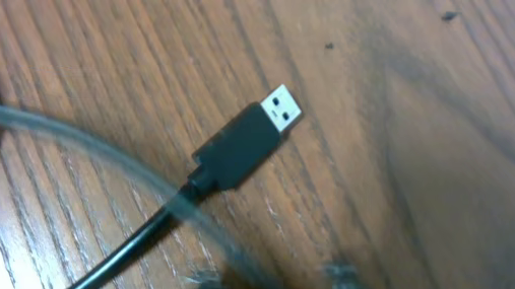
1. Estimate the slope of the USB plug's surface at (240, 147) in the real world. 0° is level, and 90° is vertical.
8°
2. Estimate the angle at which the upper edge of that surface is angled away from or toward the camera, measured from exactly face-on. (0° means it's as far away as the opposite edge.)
away from the camera by 13°
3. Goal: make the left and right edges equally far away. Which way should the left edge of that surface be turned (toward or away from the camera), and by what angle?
turn it away from the camera by 11°
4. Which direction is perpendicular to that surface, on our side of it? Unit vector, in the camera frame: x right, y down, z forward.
(0.24, -0.22, -0.95)
